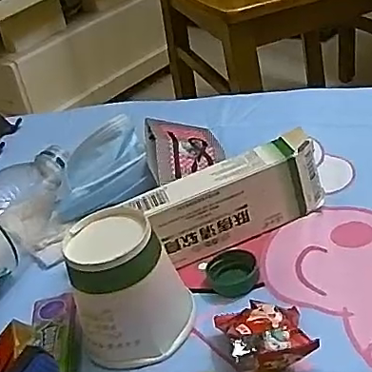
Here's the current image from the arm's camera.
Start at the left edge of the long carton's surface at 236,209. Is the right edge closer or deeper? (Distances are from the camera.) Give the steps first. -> Normal (right, down, forward): [0.26, 0.39, -0.89]
Result: deeper
